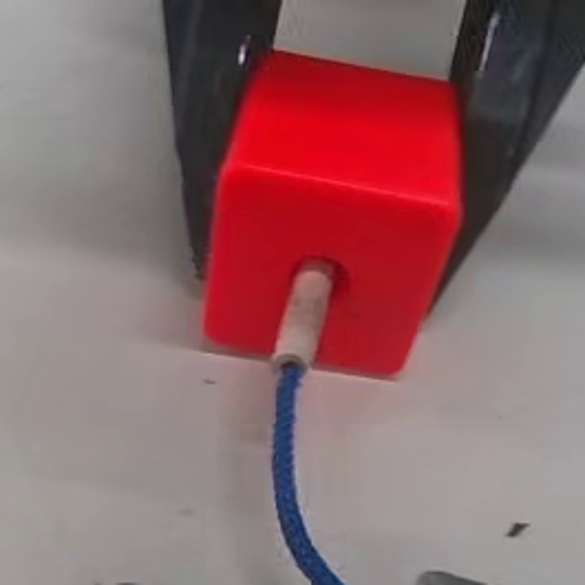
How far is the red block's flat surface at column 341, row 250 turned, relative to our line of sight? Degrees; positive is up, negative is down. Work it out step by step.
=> Normal (right, down, forward): [-0.10, 0.63, -0.77]
Result: -36
